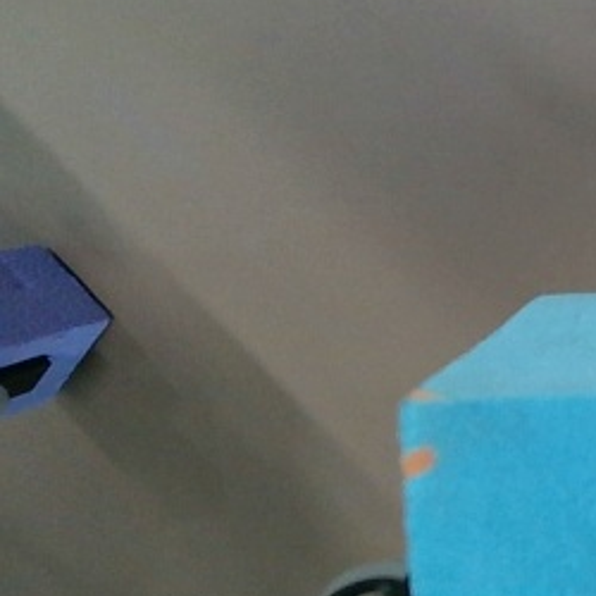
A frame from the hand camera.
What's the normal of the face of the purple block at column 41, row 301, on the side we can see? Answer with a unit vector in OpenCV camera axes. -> (0.43, -0.62, -0.66)
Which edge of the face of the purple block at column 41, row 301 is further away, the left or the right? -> the right edge
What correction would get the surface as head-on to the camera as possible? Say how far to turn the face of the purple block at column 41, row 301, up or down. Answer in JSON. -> {"turn": "down", "degrees": 40}
